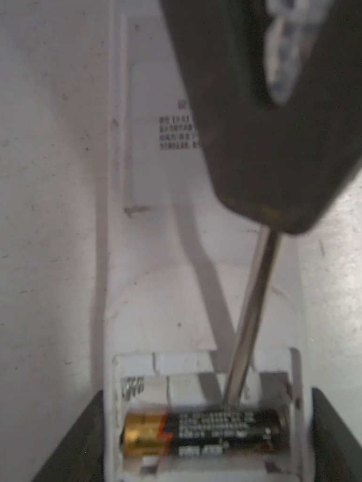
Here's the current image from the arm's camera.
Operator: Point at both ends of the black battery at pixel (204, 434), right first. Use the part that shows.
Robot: (287, 430) and (121, 438)
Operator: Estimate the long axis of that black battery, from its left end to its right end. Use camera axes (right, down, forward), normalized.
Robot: (1.00, -0.04, -0.03)
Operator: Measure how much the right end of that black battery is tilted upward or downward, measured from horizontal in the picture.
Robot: 3 degrees upward
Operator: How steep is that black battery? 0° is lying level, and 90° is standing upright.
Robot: 2 degrees
